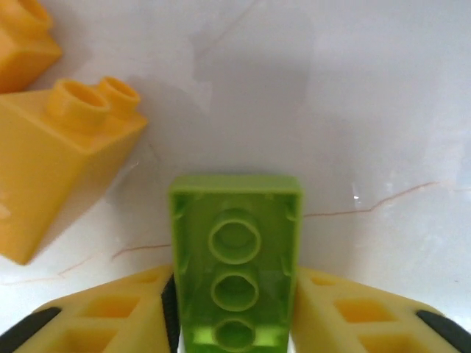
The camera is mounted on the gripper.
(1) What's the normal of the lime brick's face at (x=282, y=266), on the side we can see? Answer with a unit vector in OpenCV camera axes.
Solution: x=-0.01, y=0.29, z=-0.96
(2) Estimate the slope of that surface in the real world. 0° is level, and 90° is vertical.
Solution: 4°
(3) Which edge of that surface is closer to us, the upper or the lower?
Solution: upper
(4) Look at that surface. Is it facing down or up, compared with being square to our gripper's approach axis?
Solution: up
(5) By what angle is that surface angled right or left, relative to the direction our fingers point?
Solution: 0°
